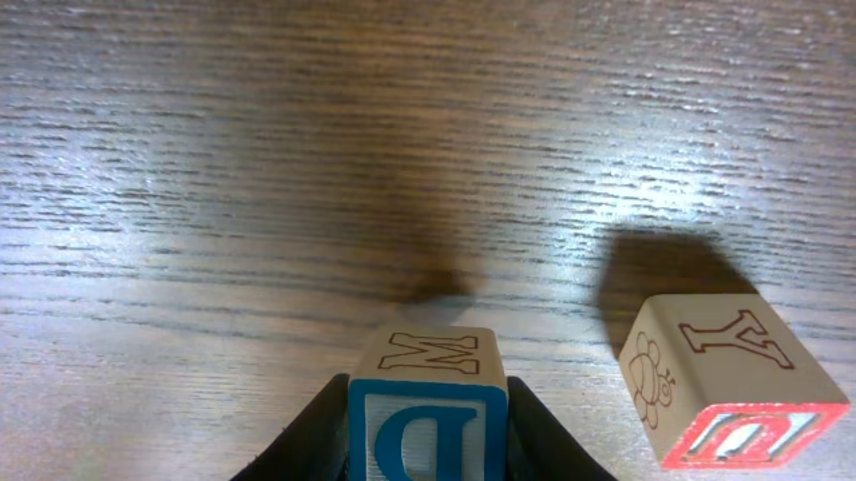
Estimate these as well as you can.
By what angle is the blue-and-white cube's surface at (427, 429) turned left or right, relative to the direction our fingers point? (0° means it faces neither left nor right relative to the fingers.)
2° left.
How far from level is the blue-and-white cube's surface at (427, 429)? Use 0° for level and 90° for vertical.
29°.
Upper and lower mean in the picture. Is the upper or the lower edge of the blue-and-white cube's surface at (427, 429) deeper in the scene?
Lower.
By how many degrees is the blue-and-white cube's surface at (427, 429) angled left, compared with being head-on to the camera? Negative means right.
2
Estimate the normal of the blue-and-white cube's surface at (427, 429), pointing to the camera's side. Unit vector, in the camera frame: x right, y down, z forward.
x=-0.03, y=0.17, z=-0.99
